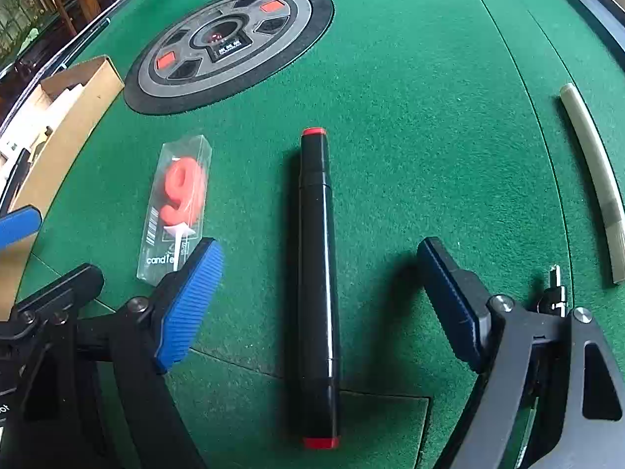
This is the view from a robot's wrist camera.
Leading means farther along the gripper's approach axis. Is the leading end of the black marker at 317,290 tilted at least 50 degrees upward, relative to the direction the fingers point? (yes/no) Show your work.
Ends: upper 315,127; lower 321,449
Axis, lower to upper (right, down, forward): (-0.01, -0.92, 0.40)
Fingers: (0.02, -0.48, 0.87)
Result: No.
